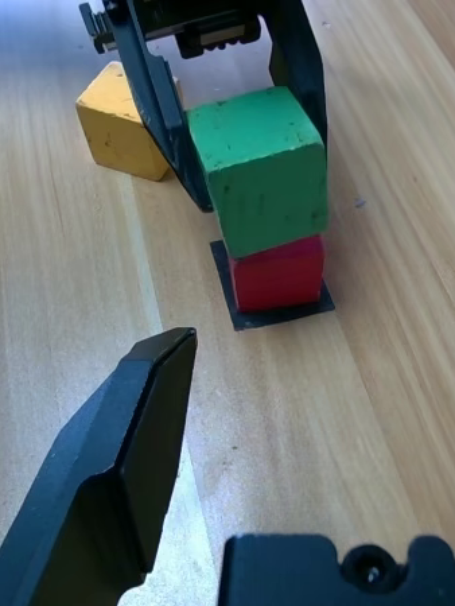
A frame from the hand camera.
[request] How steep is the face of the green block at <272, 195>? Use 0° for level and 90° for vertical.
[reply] 81°
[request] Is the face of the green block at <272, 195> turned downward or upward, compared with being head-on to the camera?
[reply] downward
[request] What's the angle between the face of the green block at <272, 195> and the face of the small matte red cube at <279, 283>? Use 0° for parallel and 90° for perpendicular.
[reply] 10°
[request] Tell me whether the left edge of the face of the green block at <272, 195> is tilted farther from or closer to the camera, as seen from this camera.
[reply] closer to the camera
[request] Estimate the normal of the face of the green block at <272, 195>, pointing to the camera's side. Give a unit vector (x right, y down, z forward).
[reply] [0.25, 0.72, -0.64]
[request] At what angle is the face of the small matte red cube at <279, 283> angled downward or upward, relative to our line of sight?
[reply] 55° downward
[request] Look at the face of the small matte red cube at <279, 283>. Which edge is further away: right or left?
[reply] the right edge
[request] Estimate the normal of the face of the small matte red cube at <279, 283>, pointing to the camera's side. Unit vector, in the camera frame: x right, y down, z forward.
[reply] [0.15, 0.83, -0.54]
